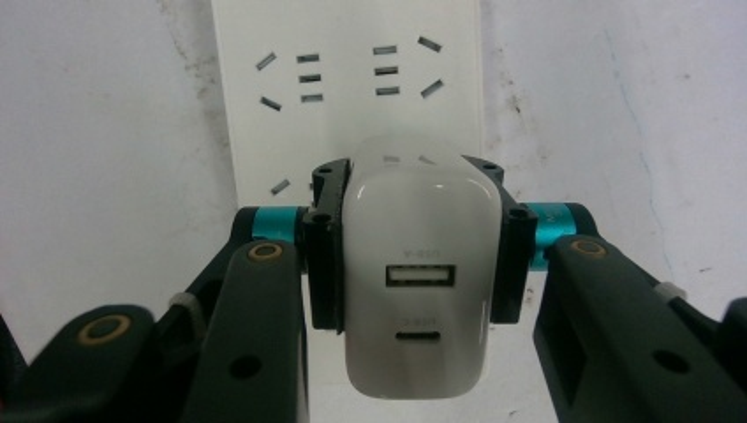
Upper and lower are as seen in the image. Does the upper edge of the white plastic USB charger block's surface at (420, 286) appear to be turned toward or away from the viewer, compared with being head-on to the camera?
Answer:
toward the viewer
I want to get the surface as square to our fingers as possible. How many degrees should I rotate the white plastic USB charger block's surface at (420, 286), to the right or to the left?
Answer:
turn it to the right by 1 deg
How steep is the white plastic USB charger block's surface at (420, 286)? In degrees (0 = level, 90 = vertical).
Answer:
8 deg
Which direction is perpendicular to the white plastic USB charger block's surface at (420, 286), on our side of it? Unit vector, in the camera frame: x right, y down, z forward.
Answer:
[-0.01, 0.28, -0.96]
